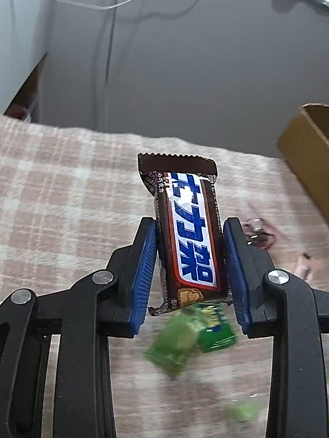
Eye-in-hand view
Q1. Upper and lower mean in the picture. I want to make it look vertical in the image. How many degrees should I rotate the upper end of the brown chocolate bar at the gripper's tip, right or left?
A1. Turn it right by 3 deg

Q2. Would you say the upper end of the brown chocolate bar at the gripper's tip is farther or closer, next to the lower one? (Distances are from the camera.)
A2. Farther

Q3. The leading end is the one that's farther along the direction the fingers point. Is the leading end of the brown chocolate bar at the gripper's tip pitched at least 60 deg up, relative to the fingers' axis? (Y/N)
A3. N

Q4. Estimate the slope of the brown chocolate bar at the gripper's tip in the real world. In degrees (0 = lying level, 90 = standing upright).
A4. 7 deg

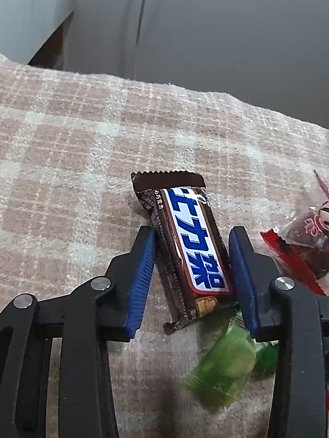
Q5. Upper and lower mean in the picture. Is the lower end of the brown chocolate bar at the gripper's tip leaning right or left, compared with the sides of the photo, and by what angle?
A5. Right by 14 deg

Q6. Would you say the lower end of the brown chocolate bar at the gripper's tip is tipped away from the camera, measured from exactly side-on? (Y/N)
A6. N

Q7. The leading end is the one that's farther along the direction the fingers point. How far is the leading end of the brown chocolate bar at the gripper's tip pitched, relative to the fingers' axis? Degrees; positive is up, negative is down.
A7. 45

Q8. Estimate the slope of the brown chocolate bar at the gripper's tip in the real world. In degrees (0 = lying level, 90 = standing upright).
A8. 0 deg

